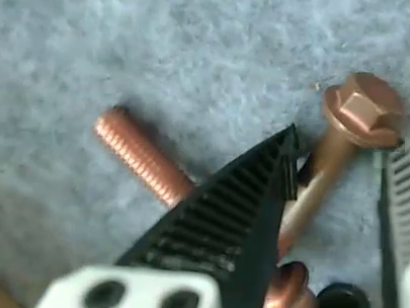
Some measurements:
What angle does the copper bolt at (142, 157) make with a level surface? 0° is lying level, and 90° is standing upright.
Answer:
16°
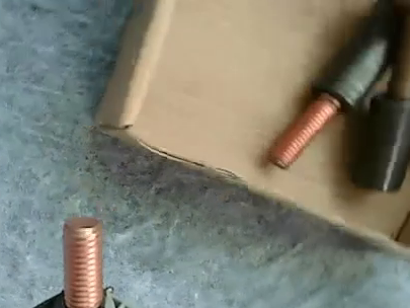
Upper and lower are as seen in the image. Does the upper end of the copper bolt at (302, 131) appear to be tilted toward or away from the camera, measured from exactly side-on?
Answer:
away from the camera
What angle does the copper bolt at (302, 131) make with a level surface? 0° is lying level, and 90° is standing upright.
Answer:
6°
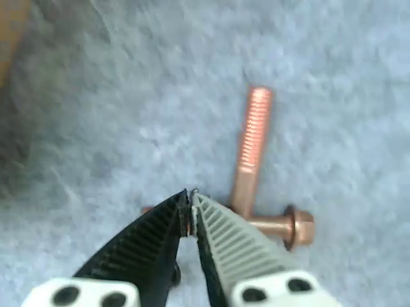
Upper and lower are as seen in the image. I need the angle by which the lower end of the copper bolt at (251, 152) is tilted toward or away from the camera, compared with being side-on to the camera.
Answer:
away from the camera by 30°
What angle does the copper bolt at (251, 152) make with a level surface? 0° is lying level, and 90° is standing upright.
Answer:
0°
